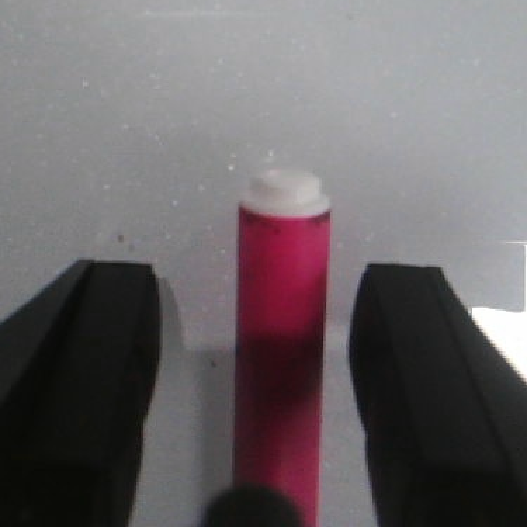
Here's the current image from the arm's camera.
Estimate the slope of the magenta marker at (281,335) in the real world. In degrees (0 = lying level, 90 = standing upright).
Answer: 3°
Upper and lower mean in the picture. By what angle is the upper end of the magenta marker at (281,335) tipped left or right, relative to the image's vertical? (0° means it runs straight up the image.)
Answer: 2° right
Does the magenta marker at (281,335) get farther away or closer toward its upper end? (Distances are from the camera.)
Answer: closer
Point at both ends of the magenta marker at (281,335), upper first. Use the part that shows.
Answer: (287,170) and (275,524)
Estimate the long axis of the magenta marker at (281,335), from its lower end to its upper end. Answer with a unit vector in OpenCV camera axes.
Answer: [0.03, -0.94, -0.35]
